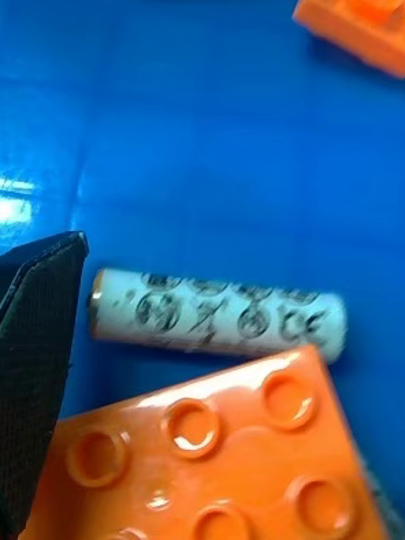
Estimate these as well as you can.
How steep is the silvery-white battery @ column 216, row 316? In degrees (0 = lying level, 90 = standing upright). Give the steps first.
Ends: right column 346, row 327; left column 90, row 304
Axis, left to right (right, down, forward): x=0.99, y=0.09, z=0.07
Up: x=0.12, y=-0.25, z=-0.96
Result: 2°

